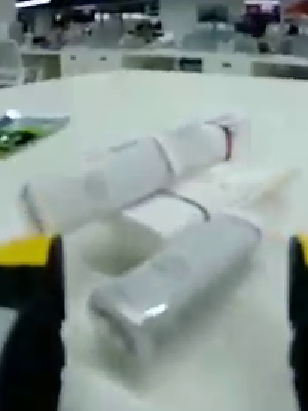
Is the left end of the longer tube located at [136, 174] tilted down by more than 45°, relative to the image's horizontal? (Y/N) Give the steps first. Ends: left [26, 215]; right [244, 127]
Result: N
